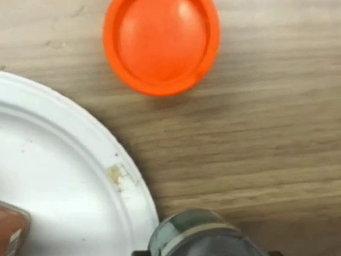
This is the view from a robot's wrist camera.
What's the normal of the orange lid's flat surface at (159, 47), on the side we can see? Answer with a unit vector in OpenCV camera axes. [0.02, 0.06, -1.00]
